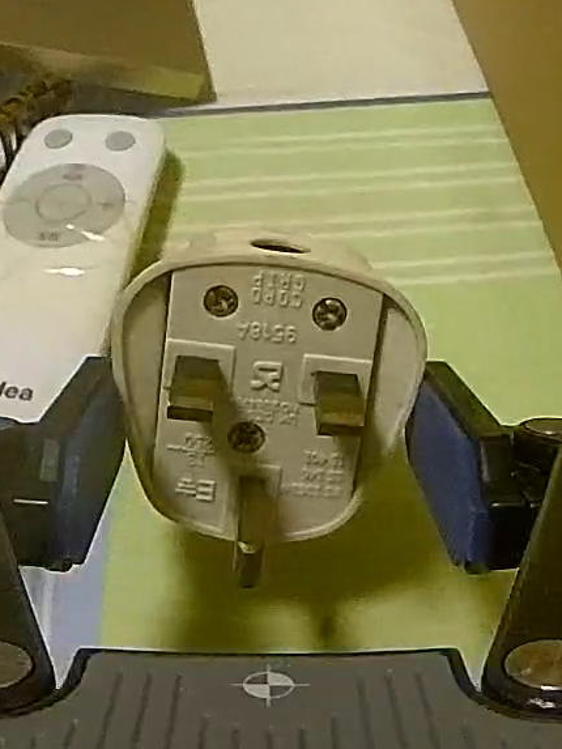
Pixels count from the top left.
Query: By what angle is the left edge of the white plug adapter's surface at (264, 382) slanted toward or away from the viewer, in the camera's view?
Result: Away by 1 degree
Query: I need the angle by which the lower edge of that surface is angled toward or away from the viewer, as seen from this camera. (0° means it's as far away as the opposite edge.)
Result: Away by 11 degrees
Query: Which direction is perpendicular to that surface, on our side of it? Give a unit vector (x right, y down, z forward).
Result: x=0.00, y=0.19, z=-0.98
